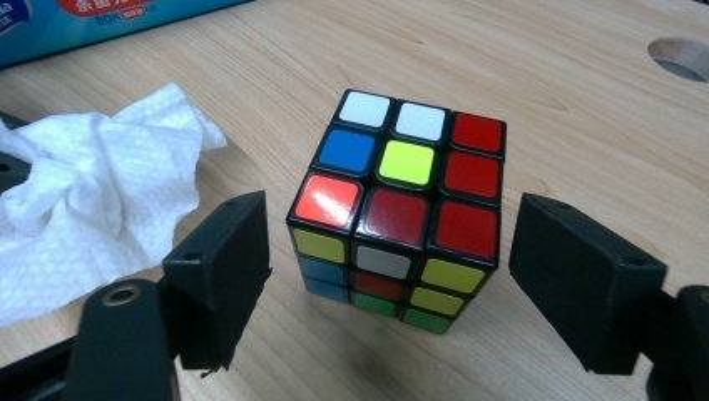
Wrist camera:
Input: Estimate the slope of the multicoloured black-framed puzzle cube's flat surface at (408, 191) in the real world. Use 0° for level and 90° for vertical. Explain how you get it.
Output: Normal (right, down, forward): [-0.01, -0.53, -0.85]
Up: [0.02, -0.57, -0.82]
Result: 3 deg
